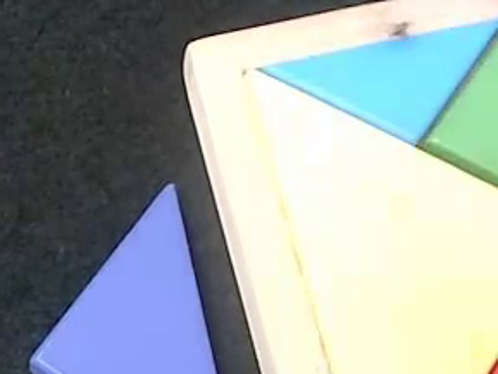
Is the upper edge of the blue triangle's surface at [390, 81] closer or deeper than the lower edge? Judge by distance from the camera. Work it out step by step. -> Normal (right, down, forward): [0.24, -0.50, -0.84]
Result: deeper
